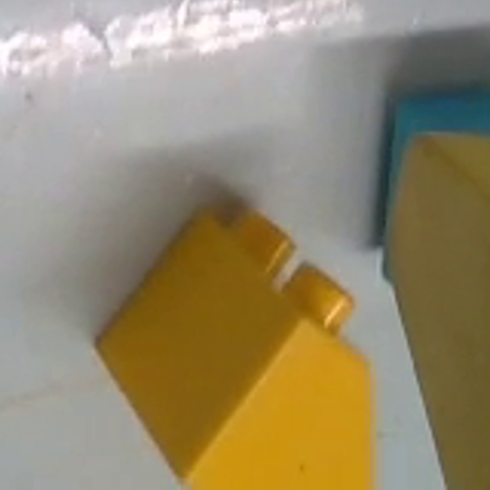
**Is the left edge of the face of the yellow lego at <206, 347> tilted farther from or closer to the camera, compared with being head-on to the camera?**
Farther from the camera.

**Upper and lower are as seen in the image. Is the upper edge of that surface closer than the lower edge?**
No.

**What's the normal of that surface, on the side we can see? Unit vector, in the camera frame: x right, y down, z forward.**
[-0.62, -0.39, -0.68]

